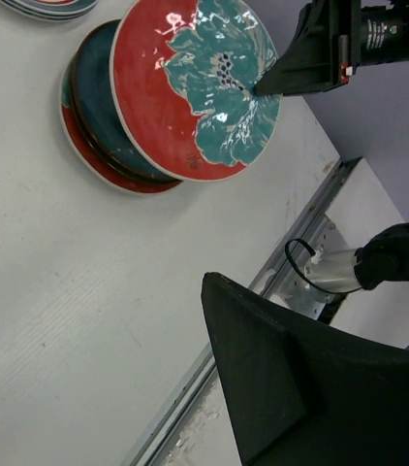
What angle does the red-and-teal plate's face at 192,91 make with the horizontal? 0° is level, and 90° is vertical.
15°

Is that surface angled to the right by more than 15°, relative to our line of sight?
yep

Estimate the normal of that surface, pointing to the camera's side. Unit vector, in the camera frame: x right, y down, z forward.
(0.55, 0.04, -0.84)

